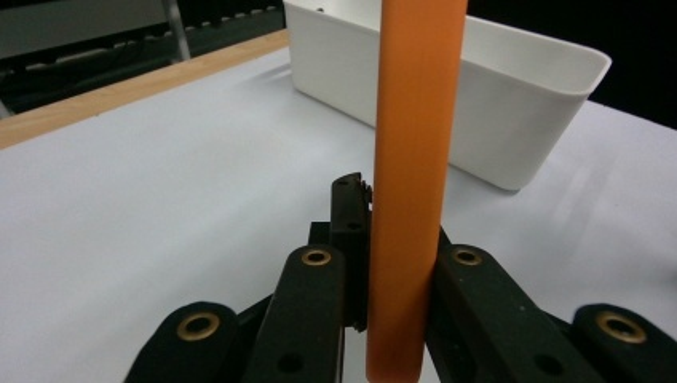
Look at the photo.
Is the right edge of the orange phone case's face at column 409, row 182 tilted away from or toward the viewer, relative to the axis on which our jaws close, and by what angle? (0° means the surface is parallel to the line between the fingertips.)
Toward by 3°.
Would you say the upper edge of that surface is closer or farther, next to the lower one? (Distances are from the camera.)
Closer.
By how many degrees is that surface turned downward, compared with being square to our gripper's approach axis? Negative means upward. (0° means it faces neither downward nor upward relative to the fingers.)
2
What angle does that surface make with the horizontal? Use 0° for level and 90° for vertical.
66°.
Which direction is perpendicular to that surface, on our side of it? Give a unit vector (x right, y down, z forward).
[-0.06, 0.34, -0.94]
